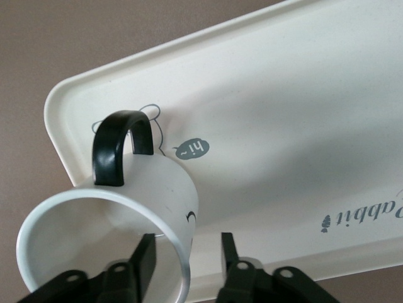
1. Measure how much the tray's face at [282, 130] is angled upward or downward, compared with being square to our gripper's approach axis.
downward by 12 degrees
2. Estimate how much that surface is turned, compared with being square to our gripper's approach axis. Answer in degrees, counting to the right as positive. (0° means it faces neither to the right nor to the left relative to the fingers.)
-4
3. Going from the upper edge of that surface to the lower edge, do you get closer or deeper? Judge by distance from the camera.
deeper
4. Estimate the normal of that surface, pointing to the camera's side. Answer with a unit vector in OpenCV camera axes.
[-0.08, 0.28, -0.96]
